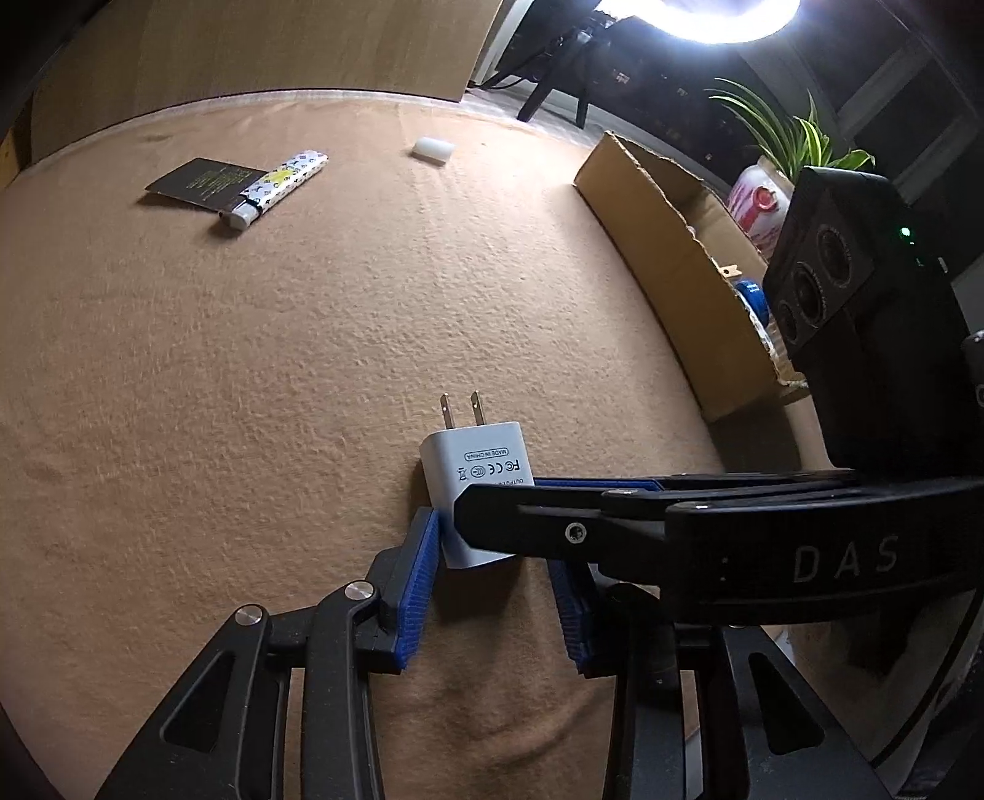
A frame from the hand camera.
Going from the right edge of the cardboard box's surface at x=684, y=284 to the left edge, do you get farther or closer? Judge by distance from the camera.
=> farther
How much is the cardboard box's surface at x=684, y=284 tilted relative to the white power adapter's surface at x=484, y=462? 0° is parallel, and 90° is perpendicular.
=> 88°
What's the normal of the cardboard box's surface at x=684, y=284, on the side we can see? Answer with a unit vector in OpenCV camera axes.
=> (-0.91, 0.14, -0.39)
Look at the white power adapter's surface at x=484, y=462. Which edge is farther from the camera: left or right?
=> the right edge
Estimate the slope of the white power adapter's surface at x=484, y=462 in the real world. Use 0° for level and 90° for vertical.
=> 7°
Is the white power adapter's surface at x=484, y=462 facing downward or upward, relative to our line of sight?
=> upward
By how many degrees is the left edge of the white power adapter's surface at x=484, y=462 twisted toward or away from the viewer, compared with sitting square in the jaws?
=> toward the viewer by 20°
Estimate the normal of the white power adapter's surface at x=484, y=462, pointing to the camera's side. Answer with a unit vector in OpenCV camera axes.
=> (0.35, -0.34, -0.87)
